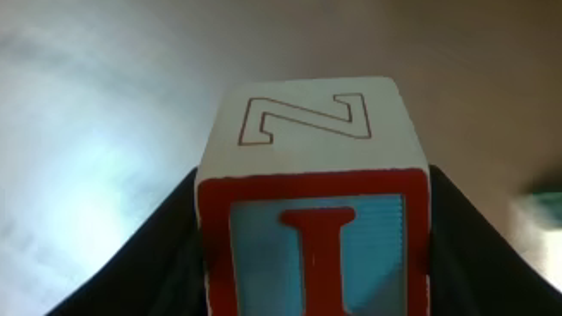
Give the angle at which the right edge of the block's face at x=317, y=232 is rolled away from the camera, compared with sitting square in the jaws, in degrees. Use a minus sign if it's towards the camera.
3
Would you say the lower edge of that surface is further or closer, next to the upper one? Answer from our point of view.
Further.
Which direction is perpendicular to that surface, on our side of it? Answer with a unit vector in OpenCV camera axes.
(0.01, 0.39, -0.92)
